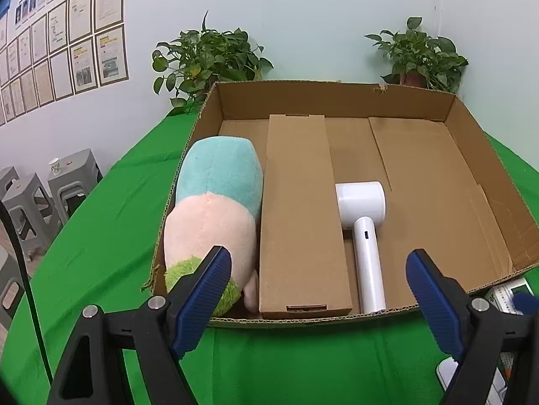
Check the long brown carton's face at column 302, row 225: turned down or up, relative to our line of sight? Up
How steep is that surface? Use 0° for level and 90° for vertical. 16°
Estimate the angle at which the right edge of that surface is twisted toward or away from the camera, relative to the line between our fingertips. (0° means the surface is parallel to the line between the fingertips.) Away by 5°
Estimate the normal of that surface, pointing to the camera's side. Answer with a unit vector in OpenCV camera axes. [-0.05, -0.57, -0.82]
